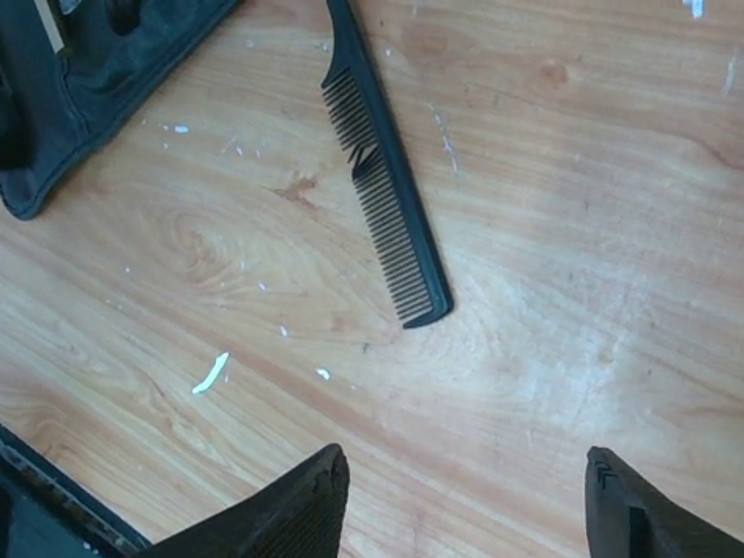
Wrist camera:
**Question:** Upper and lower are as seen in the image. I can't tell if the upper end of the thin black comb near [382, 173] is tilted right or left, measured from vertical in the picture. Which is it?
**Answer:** left

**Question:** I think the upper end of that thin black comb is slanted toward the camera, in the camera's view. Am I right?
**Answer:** no

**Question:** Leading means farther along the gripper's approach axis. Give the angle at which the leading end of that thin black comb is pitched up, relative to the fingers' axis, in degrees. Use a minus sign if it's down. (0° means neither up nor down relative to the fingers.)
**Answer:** 42

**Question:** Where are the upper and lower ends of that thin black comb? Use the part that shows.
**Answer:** [326, 1] and [430, 323]

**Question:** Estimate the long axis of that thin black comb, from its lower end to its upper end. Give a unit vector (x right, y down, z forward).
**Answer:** [-0.29, -0.94, 0.15]

